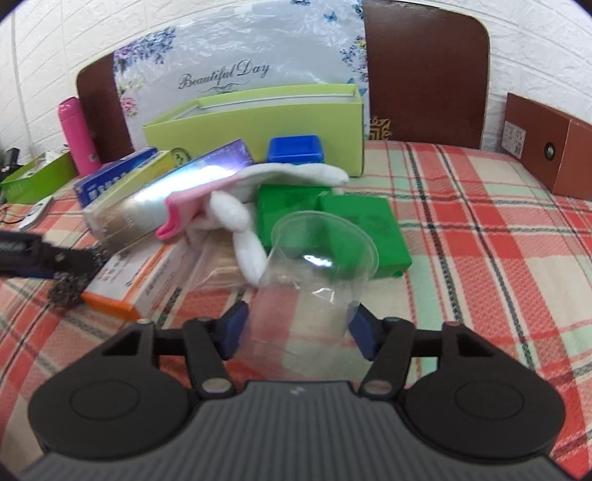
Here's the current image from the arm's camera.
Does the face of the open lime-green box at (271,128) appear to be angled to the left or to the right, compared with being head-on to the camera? To the left.
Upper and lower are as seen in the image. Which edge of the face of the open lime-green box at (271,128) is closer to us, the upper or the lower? The upper edge.
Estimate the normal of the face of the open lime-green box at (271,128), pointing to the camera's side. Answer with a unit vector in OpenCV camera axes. x=-0.17, y=0.65, z=-0.74
